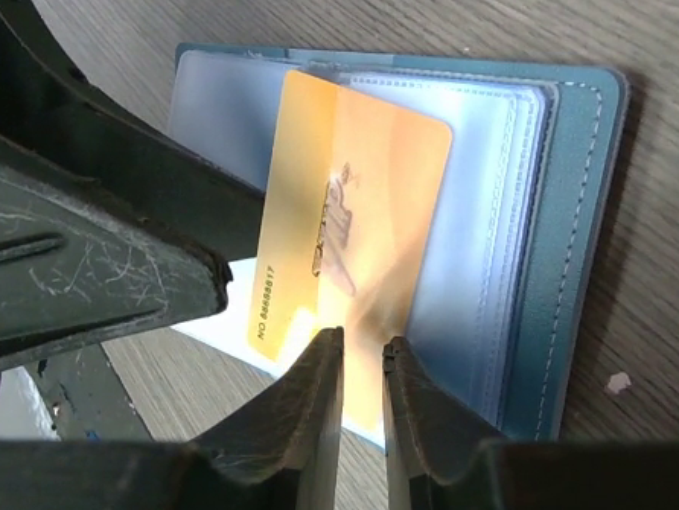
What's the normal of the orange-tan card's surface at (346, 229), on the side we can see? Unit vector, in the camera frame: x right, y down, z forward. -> x=-0.65, y=0.16, z=-0.74
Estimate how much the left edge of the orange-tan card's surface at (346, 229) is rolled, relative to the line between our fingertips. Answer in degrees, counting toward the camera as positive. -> -37
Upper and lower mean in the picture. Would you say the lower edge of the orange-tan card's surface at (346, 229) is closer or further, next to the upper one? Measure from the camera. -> further
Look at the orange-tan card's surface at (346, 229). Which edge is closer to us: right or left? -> right
